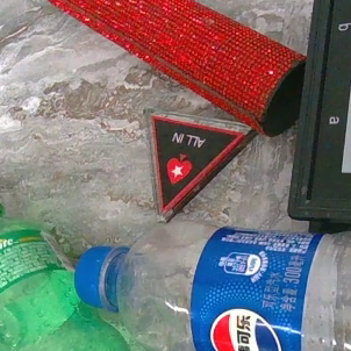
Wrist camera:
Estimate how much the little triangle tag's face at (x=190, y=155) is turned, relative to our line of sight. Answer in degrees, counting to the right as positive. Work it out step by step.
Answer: Normal (right, down, forward): x=-0.48, y=-0.29, z=-0.83
Result: -29
